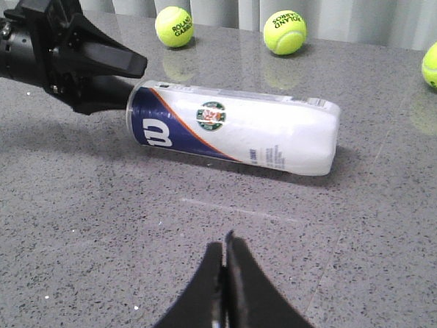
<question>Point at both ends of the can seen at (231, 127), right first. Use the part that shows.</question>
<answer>(336, 146) and (126, 107)</answer>
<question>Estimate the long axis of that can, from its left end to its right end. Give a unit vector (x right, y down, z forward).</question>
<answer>x=0.92, y=0.20, z=-0.32</answer>
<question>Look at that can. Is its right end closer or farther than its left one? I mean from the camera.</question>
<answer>Closer.</answer>
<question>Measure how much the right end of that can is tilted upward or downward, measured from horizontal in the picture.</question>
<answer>Downward by 10 degrees.</answer>
